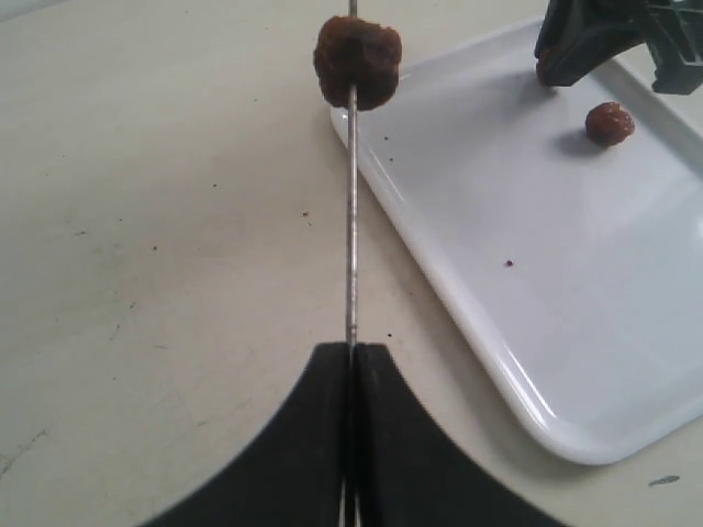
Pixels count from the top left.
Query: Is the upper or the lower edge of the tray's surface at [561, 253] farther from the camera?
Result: Upper.
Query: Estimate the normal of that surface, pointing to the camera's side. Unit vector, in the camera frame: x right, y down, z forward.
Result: x=-0.03, y=-0.49, z=-0.87
